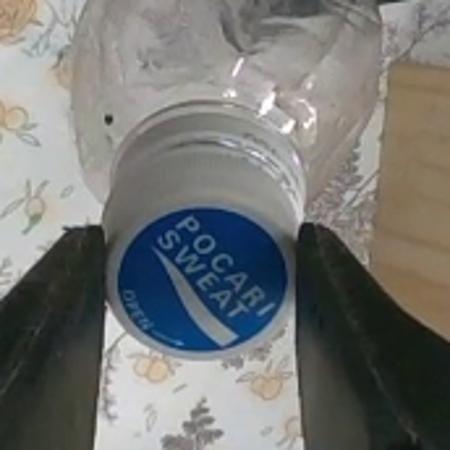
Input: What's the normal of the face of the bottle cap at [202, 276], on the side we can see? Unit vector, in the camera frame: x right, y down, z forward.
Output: [0.08, 0.39, -0.92]
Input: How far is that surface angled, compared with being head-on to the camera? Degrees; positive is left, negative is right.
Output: -4
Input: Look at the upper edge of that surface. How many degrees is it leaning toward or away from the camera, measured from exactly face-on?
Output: 26 degrees toward the camera
